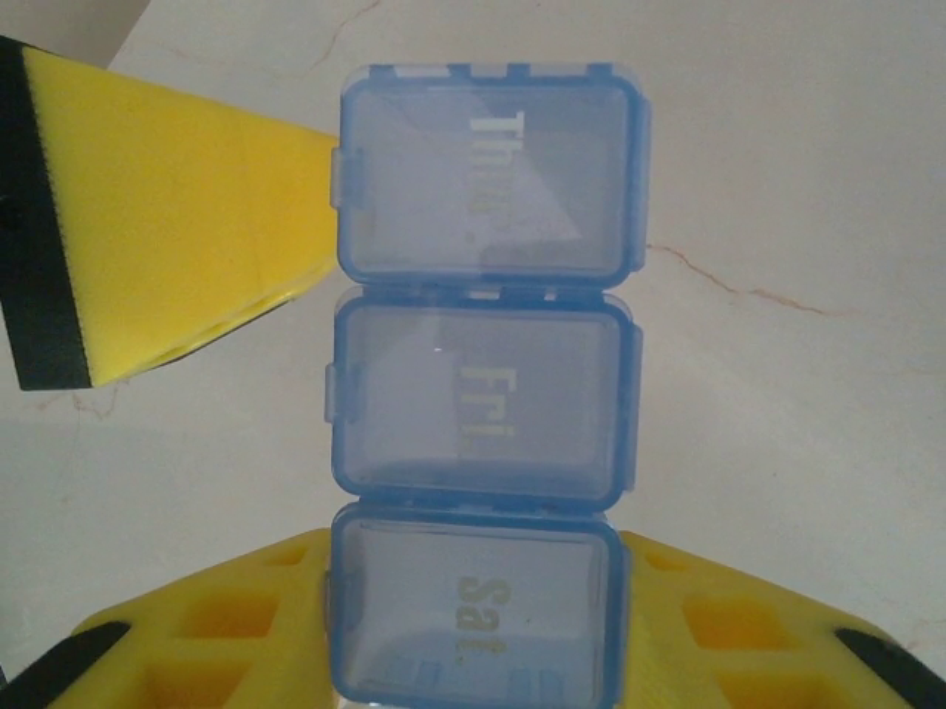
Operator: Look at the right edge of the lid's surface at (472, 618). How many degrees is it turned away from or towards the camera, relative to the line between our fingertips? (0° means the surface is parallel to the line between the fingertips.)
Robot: 6° towards
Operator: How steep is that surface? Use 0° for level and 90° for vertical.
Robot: 22°
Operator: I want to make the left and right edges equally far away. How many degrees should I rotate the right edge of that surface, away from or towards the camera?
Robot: turn it 7° away from the camera
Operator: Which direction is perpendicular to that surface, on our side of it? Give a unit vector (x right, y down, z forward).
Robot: x=-0.11, y=0.04, z=-0.99
